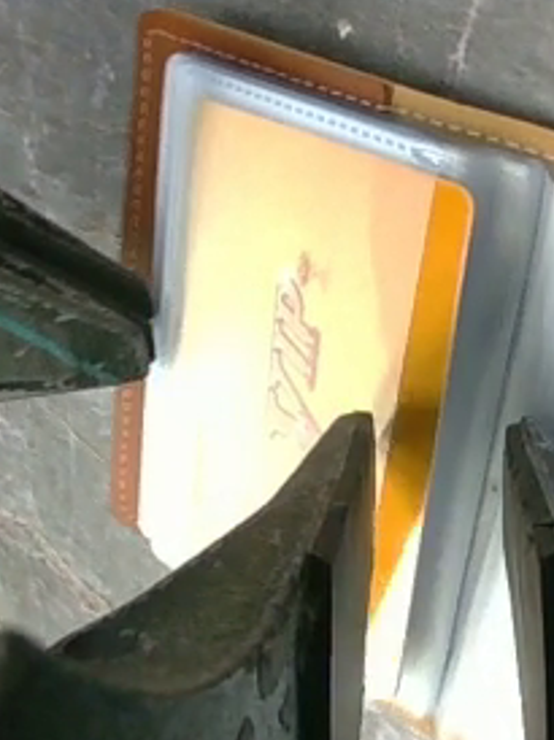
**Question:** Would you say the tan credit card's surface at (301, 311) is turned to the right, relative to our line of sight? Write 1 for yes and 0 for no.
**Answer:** 0

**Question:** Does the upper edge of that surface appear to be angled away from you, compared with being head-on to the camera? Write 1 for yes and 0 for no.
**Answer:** 0

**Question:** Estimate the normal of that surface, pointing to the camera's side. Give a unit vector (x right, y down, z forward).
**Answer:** [-0.73, 0.24, -0.64]

